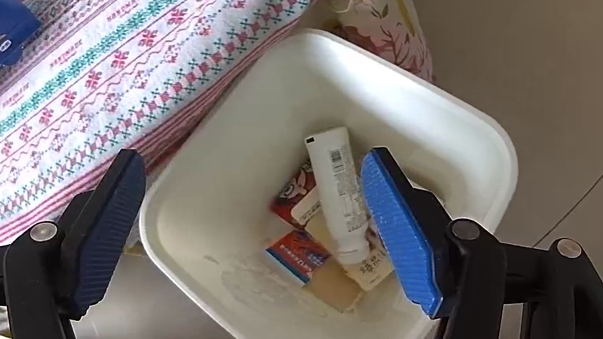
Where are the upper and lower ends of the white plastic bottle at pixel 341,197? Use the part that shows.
325,130 and 356,263
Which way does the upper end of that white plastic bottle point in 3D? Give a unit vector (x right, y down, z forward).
(-0.24, -0.97, -0.11)
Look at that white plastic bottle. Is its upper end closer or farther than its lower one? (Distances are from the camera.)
closer
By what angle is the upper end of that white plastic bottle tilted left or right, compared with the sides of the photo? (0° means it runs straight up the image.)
13° left
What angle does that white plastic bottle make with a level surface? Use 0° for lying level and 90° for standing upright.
19°
